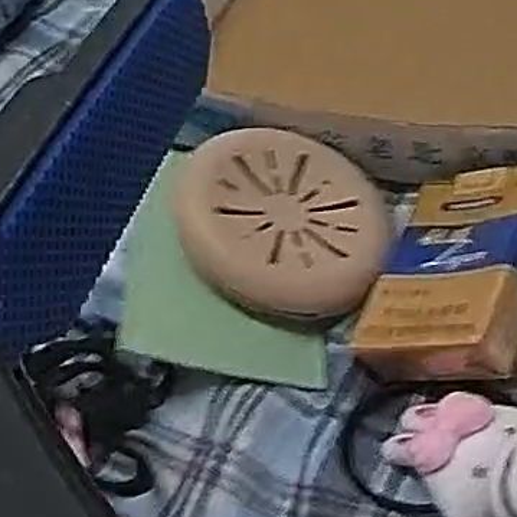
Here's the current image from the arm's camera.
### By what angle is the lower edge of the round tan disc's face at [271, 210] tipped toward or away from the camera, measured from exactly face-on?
Toward the camera by 34 degrees

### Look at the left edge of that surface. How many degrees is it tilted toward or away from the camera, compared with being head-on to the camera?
Toward the camera by 13 degrees

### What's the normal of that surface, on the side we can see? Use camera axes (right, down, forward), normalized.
(0.18, -0.51, -0.84)

